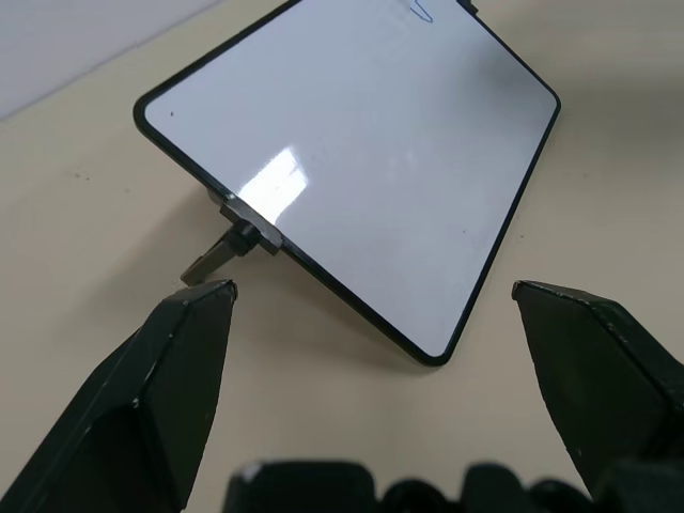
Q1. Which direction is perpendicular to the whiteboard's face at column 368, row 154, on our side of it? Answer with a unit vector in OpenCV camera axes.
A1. x=0.41, y=-0.31, z=-0.86

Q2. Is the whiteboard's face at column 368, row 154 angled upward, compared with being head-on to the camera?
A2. yep

